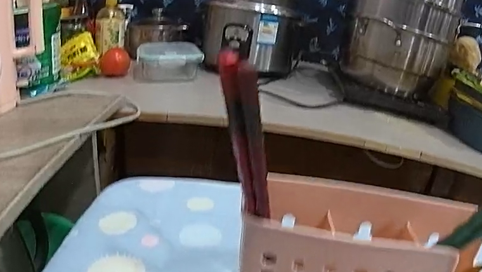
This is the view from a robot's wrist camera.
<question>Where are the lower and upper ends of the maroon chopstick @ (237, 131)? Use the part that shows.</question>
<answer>(252, 214) and (223, 49)</answer>
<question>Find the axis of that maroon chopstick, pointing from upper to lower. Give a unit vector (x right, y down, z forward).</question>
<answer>(0.13, 0.78, 0.62)</answer>
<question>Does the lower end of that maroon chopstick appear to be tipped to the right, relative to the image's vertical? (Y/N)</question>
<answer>Y</answer>
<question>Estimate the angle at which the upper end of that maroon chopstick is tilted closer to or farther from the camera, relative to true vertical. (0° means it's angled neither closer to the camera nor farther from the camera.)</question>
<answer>closer to the camera by 17°</answer>
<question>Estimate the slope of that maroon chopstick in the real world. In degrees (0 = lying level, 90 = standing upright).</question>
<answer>69°</answer>
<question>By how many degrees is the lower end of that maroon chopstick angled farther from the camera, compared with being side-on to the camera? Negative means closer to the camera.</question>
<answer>39</answer>
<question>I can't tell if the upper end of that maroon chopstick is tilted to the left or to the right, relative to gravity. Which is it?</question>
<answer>to the left</answer>
